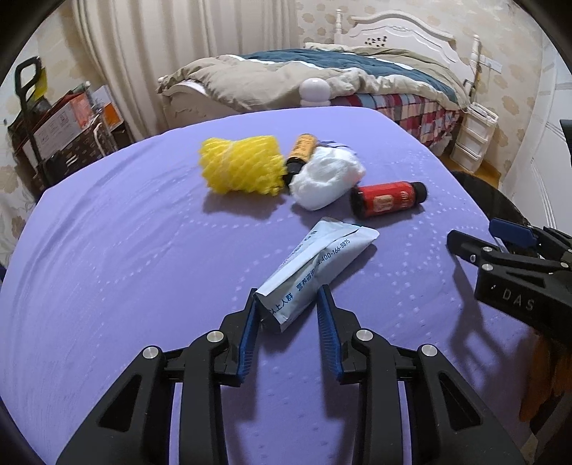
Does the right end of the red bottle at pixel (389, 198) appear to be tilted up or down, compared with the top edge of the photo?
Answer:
Up.
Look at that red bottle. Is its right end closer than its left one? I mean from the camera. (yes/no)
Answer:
No.
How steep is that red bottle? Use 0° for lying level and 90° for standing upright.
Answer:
2°.
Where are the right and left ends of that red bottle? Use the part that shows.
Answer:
(427, 191) and (351, 206)
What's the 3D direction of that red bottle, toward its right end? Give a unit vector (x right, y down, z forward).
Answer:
(0.97, -0.23, 0.07)
